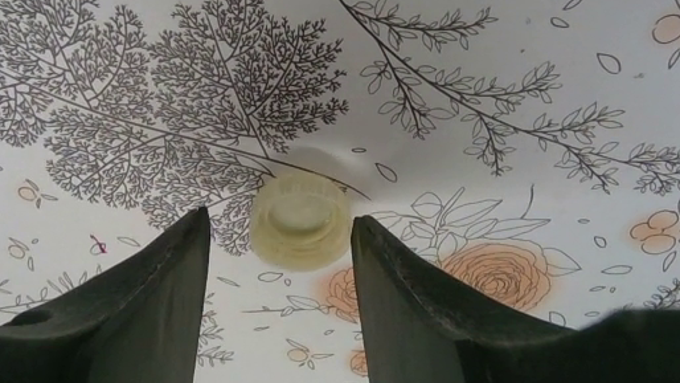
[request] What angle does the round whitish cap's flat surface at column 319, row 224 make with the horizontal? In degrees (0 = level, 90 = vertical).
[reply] 19 degrees.
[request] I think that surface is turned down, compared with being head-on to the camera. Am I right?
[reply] Yes.
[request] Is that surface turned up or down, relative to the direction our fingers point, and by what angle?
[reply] 34 degrees up.
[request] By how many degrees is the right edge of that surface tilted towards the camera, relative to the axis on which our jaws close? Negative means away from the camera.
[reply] -4
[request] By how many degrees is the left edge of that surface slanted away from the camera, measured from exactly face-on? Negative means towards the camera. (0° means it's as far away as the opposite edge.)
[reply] -8
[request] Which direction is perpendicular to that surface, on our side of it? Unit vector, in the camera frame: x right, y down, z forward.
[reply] x=0.16, y=0.34, z=-0.93
